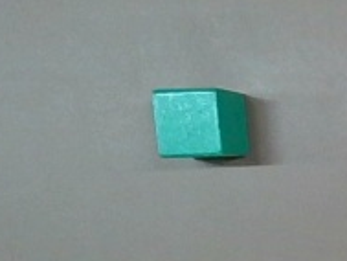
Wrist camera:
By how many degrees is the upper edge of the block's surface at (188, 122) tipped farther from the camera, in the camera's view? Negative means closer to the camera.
3
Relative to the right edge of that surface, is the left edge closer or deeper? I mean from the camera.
Deeper
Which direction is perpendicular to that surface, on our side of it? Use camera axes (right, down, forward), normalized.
(-0.47, -0.03, -0.88)
